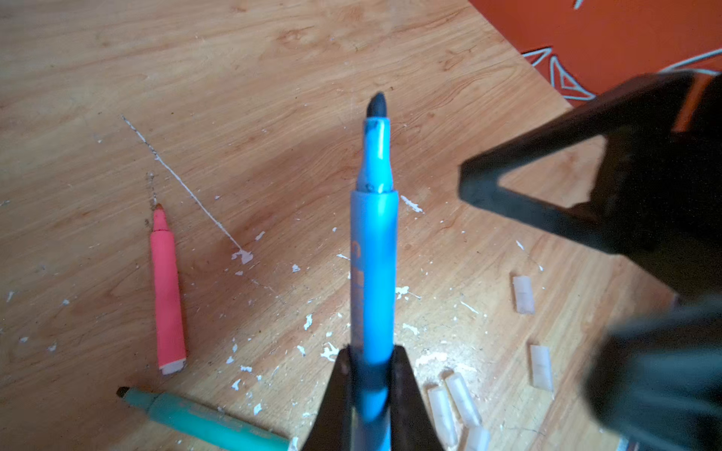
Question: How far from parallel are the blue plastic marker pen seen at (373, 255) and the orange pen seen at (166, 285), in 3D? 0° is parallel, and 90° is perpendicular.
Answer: 33°

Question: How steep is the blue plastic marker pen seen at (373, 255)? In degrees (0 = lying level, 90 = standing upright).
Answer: 31°

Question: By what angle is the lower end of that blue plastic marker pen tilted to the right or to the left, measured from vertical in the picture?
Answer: left by 1°

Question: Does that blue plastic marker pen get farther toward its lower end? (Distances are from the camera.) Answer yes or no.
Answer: yes

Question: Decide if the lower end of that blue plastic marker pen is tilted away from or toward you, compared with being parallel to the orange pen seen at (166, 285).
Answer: away

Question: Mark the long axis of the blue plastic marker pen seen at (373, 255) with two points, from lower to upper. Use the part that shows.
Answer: (369, 450) and (376, 92)

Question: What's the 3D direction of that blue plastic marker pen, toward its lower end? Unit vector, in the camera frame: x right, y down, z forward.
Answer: (-0.01, 0.98, 0.19)

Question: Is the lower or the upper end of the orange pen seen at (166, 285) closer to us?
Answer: lower

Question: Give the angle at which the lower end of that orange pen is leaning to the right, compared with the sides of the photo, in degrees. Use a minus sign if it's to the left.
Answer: 4

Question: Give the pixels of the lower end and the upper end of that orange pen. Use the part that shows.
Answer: (172, 373) and (159, 203)

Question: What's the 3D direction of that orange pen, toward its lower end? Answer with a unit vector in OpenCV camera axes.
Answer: (0.31, 0.91, -0.28)

